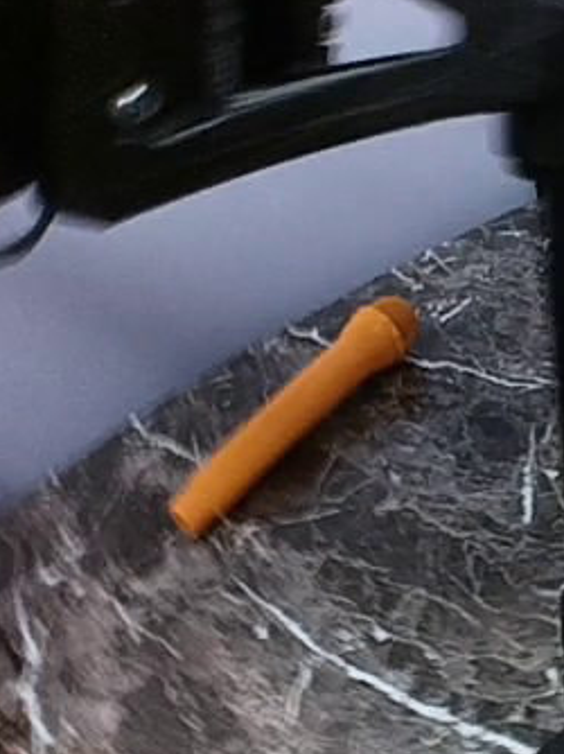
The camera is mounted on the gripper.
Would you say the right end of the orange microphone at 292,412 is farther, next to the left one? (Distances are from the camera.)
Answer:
yes
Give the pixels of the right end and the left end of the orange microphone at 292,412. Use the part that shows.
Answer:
410,306 and 179,525
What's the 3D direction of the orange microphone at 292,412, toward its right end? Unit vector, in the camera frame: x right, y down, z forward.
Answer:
x=0.69, y=-0.59, z=0.41
